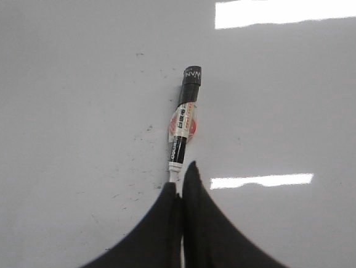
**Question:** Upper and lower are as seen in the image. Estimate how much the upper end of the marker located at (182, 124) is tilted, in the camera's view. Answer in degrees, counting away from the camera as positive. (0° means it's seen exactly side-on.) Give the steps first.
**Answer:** Ends: upper (193, 65); lower (172, 182)
Axis, lower to upper (right, down, forward): (0.17, -0.98, 0.05)
Result: 5

